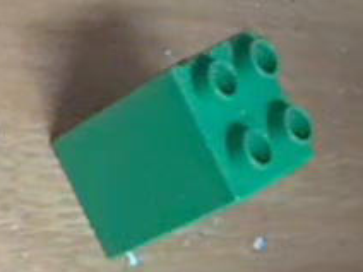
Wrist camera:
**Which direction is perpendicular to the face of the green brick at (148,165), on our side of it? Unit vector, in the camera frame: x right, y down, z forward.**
x=-0.52, y=0.25, z=-0.82

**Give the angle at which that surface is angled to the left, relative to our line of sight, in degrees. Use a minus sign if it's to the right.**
34

